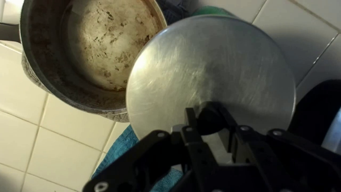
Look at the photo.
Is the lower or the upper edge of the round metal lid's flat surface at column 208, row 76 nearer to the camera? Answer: upper
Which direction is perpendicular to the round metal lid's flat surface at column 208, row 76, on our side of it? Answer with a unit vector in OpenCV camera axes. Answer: [-0.07, 0.30, -0.95]
